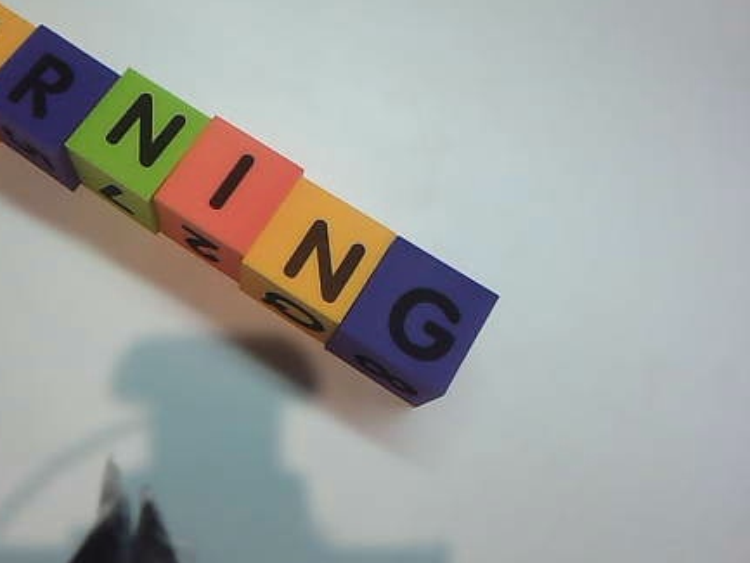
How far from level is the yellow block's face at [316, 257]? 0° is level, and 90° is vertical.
1°
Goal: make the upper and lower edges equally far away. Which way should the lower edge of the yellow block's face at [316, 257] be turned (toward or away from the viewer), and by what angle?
turn it away from the viewer by 16°
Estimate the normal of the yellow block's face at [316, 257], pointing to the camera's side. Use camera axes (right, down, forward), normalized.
x=0.18, y=-0.25, z=-0.95
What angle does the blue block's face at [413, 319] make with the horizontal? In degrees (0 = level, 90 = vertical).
1°
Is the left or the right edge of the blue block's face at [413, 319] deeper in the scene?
right
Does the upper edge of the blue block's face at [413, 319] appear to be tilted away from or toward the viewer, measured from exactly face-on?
away
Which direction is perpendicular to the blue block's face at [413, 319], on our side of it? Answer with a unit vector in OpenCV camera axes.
x=0.17, y=-0.26, z=-0.95
